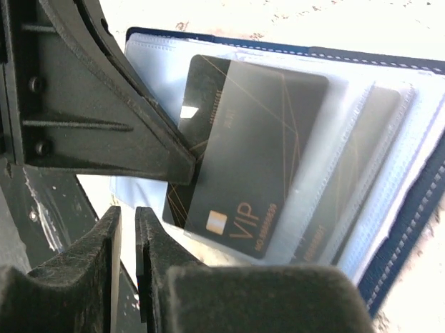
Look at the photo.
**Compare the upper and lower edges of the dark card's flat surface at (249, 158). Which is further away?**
Lower.

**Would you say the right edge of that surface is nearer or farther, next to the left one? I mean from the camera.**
Nearer.

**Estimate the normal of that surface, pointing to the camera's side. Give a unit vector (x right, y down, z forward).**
(-0.30, 0.19, -0.94)

